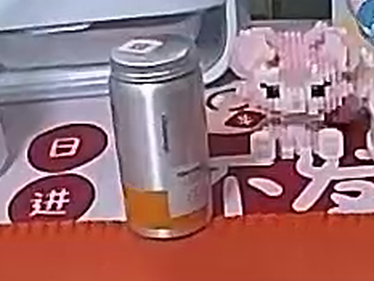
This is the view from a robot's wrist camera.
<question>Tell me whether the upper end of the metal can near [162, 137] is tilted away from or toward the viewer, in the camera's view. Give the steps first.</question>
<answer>Ends: upper [153, 36]; lower [171, 238]
Axis, lower to upper (right, down, forward): (-0.07, -0.92, -0.38)
Result: toward</answer>
